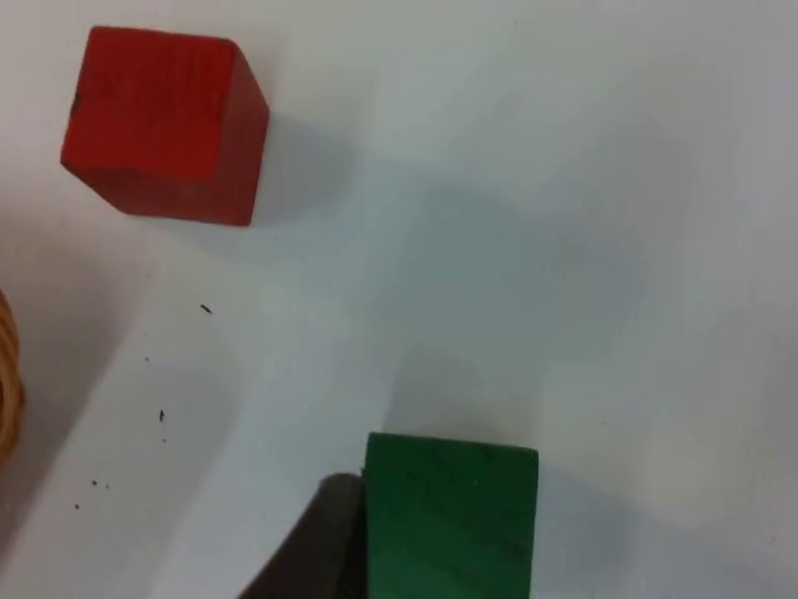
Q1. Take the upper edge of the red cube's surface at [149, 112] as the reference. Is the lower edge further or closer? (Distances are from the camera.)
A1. Closer.

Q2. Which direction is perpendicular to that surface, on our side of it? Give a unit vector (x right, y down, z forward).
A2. (-0.04, -0.23, -0.97)

